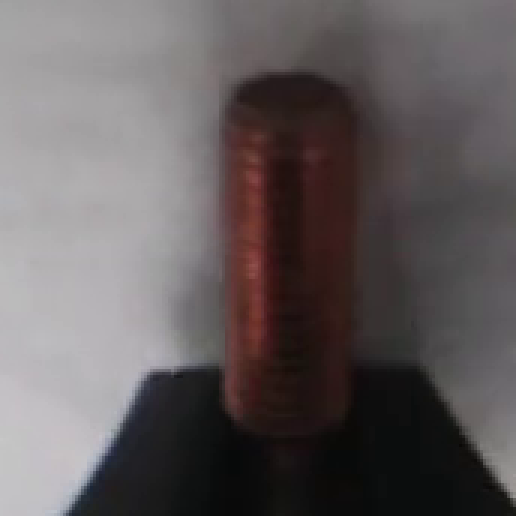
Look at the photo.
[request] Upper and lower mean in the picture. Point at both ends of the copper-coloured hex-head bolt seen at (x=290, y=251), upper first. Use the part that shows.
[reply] (x=287, y=73) and (x=293, y=436)
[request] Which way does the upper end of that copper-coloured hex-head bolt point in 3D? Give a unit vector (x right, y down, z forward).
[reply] [-0.02, -0.87, -0.50]
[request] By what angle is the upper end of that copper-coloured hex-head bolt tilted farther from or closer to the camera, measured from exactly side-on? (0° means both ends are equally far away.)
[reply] 30 degrees closer to the camera
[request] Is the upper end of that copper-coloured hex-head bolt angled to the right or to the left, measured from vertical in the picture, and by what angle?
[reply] 1 degree to the left
